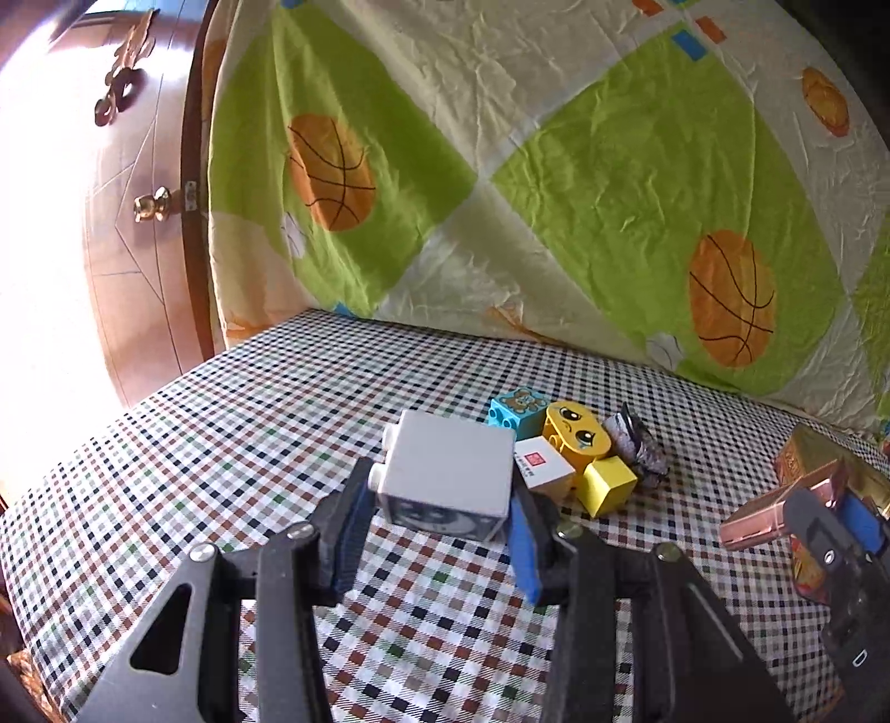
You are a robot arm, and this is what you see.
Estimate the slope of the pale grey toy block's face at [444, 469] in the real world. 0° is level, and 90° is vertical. 19°
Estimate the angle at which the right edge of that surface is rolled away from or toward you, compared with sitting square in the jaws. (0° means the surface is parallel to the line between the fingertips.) 1° away from me
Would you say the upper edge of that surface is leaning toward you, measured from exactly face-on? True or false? False
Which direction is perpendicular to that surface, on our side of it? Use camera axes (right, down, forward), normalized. (0.06, -0.70, -0.71)
